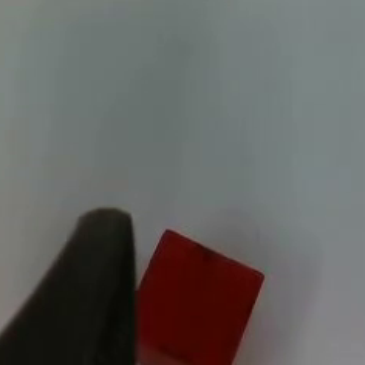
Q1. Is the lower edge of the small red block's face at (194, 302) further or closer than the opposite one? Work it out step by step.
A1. Normal (right, down, forward): x=0.05, y=-0.37, z=-0.93
Result: Closer.

